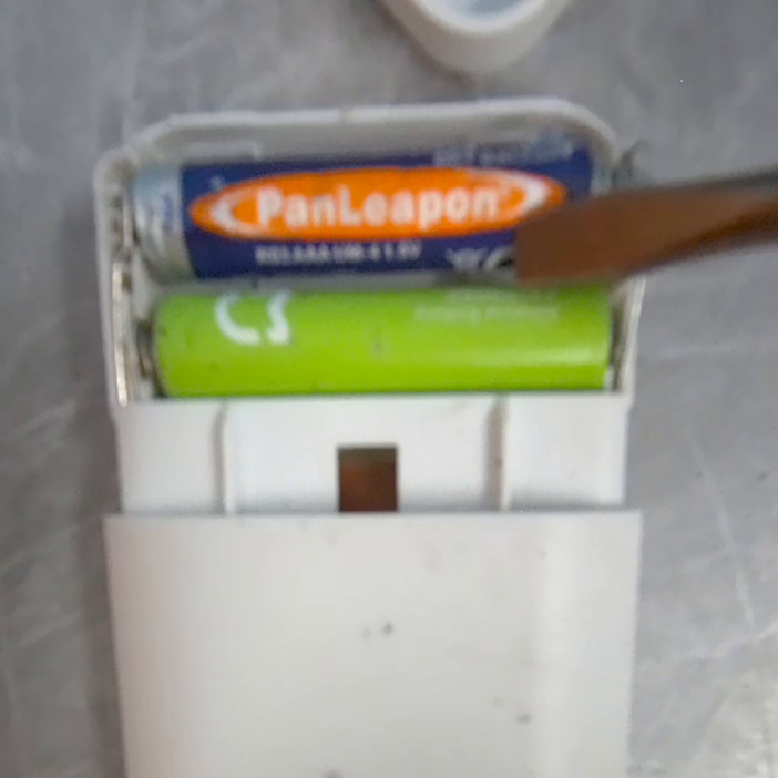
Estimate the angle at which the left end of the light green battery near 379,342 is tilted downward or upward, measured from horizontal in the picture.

2 deg down

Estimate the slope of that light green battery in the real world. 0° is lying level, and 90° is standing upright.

1 deg

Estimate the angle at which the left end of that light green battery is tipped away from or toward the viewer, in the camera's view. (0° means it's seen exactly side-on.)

3 deg away

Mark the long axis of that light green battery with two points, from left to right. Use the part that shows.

146,349 and 613,336

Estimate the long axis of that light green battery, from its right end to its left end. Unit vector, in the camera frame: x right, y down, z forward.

[-1.00, 0.02, 0.04]

